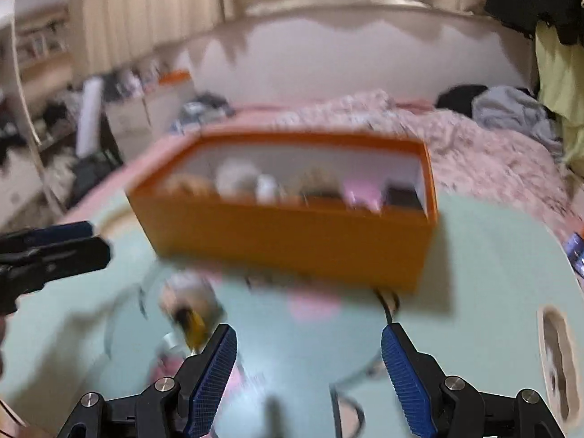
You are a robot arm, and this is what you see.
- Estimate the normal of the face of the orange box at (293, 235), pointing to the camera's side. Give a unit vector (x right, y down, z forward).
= [-0.32, 0.62, -0.71]
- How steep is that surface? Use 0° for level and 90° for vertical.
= 87 deg
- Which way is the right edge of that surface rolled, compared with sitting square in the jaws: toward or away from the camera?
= toward
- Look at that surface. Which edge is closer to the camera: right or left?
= right
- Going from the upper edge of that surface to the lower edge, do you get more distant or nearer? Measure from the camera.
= more distant
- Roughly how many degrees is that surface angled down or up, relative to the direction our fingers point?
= 33 deg down
